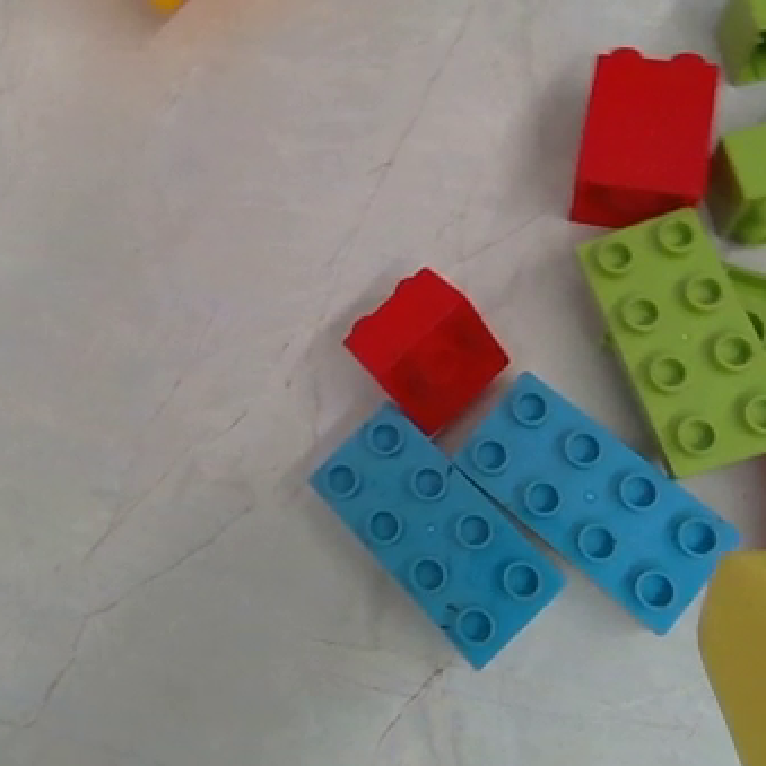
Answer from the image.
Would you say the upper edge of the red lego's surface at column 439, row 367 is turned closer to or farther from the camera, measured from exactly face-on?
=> closer to the camera
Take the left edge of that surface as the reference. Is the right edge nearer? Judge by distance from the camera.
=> no
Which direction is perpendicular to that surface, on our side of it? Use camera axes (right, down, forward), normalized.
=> [0.51, 0.52, -0.68]
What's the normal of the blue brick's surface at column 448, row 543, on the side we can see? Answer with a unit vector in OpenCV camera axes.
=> [-0.13, -0.17, -0.98]
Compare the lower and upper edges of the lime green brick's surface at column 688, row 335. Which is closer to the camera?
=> the lower edge
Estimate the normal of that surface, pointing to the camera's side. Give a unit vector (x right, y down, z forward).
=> [-0.15, -0.16, -0.98]
